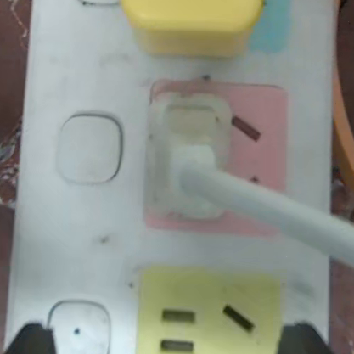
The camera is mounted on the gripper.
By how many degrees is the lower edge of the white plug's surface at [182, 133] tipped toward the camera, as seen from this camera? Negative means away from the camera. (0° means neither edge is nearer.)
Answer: -5
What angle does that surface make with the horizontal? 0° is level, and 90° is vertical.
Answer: 5°
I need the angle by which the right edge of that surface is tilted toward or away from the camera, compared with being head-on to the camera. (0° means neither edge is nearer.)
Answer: Toward the camera by 2°
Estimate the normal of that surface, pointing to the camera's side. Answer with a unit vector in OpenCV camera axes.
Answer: (-0.05, 0.16, -0.99)
